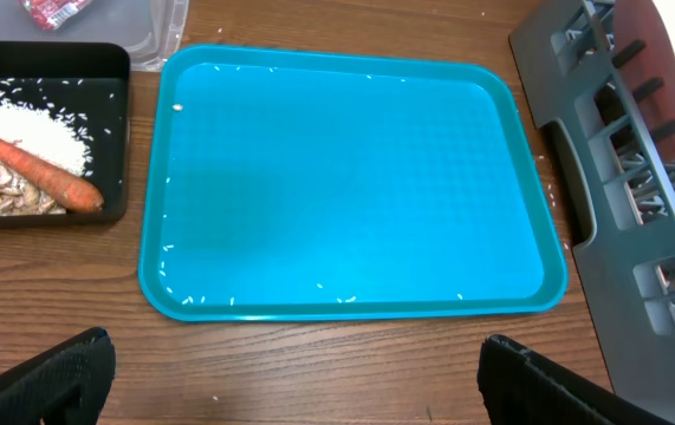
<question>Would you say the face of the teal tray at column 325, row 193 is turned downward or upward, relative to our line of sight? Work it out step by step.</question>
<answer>Normal (right, down, forward): [0.23, -0.38, -0.89]
Result: up</answer>
